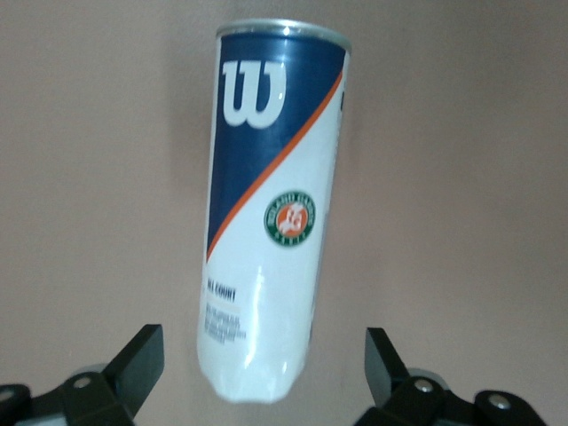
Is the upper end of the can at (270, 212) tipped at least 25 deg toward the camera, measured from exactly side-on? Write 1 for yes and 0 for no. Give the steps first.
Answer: Ends: upper (291, 20); lower (248, 402)
Axis, lower to upper (right, down, forward): (0.12, -0.97, -0.20)
Result: 0
